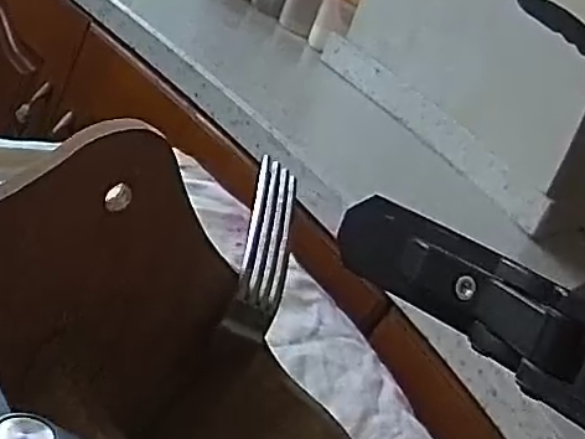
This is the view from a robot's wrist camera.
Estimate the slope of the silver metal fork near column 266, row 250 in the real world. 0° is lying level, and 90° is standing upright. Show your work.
Ends: lower column 247, row 340; upper column 280, row 159
Axis, upper to lower (right, down, forward): [-0.14, 0.95, -0.27]
Up: [0.50, -0.78, -0.37]
Result: 46°.

